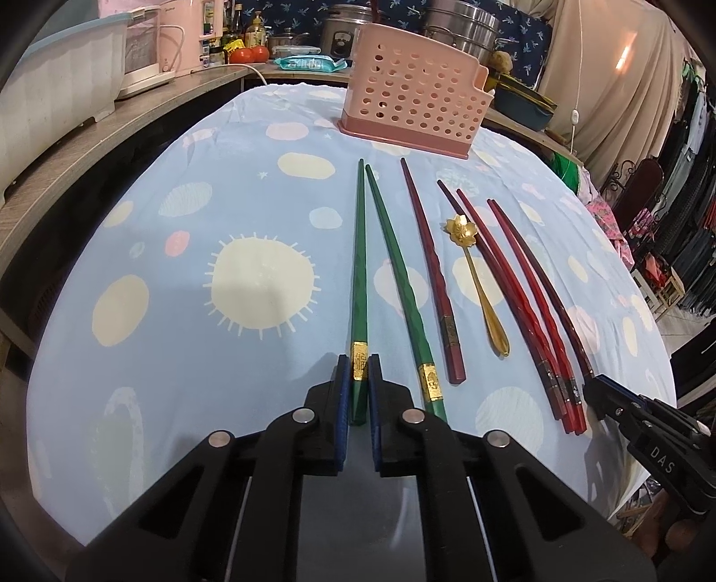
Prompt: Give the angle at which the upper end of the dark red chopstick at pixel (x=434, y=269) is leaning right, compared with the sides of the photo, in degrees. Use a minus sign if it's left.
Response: -14

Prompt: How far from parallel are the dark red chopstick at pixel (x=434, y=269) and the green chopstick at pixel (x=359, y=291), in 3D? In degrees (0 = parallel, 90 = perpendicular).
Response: 1 degree.

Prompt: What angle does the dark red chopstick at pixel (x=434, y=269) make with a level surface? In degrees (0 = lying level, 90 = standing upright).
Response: 0 degrees.

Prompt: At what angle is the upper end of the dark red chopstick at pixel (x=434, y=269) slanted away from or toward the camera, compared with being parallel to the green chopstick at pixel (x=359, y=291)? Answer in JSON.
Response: {"direction": "toward", "degrees": 1}

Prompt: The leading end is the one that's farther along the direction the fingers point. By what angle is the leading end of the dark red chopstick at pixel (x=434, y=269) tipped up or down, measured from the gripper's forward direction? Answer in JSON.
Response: {"direction": "up", "degrees": 37}

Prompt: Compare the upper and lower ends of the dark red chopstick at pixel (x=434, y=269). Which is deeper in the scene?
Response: The upper end.

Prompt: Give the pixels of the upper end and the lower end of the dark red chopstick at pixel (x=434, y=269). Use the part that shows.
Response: (x=401, y=158) and (x=458, y=384)

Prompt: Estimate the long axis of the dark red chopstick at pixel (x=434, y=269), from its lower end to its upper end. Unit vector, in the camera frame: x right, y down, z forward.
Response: [-0.01, -0.79, 0.61]

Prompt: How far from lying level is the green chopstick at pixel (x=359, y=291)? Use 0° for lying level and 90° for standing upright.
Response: 1 degree.

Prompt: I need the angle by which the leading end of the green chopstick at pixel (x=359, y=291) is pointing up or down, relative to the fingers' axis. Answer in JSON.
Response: {"direction": "up", "degrees": 37}

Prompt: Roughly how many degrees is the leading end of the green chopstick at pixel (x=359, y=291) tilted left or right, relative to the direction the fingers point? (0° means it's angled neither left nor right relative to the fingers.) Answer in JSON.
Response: {"direction": "right", "degrees": 1}

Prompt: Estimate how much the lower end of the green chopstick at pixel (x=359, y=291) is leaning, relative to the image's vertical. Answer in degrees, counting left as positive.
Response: 0

